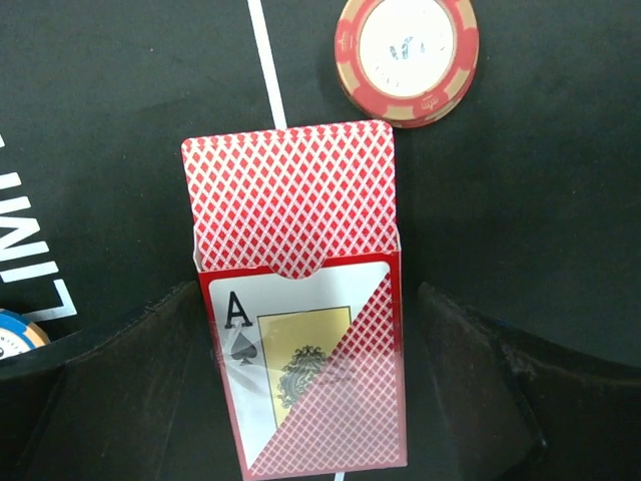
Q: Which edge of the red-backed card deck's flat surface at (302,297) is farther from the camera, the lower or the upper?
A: lower
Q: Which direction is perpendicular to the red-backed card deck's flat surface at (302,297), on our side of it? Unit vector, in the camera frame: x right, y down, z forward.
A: (0.05, 0.29, -0.96)
